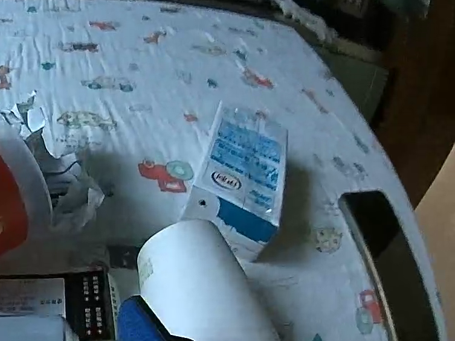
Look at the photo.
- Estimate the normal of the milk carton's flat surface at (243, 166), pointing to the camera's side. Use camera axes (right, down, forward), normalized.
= [0.34, -0.69, -0.64]
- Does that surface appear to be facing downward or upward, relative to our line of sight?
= upward
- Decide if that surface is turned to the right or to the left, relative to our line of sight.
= to the right
